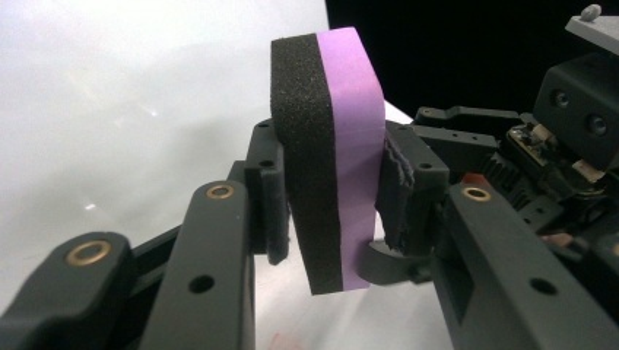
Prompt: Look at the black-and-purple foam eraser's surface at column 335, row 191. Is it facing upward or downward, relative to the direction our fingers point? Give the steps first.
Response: Normal (right, down, forward): [0.06, 0.55, -0.83]
Fingers: [0.00, -0.30, 0.95]
Result: Downward.

